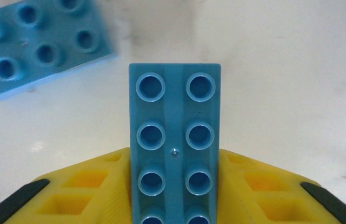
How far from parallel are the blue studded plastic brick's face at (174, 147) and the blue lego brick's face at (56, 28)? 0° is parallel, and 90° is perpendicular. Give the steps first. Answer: Normal (right, down, forward): [0.03, 0.19, -0.98]
Other normal: [0.13, 0.16, -0.98]
Result: 6 degrees
